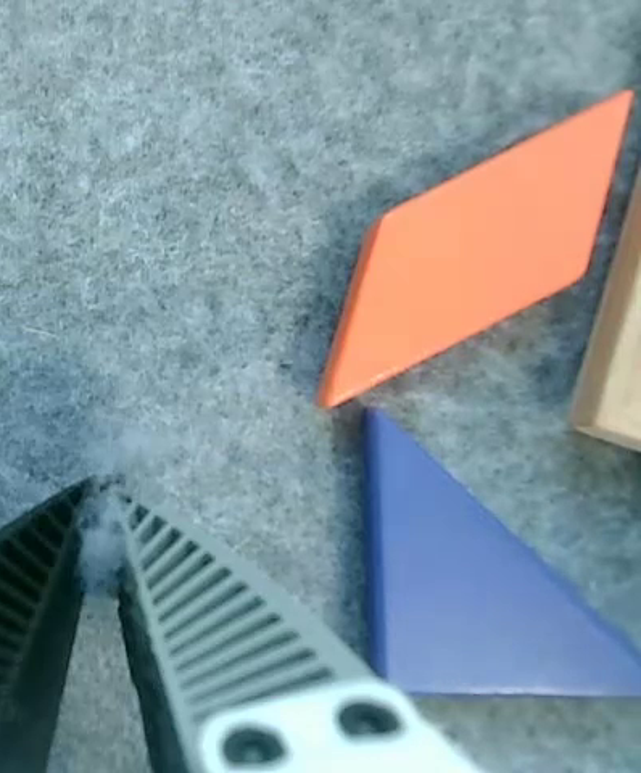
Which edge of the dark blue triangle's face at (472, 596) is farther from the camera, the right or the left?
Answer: Right.
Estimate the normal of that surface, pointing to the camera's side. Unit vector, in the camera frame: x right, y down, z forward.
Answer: x=0.20, y=-0.09, z=-0.98
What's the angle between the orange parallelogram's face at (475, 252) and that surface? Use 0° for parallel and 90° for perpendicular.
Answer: 3°.
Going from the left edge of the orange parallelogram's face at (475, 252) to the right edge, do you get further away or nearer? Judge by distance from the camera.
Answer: Further away.
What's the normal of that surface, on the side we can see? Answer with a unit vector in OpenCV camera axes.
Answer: x=0.24, y=-0.05, z=-0.97
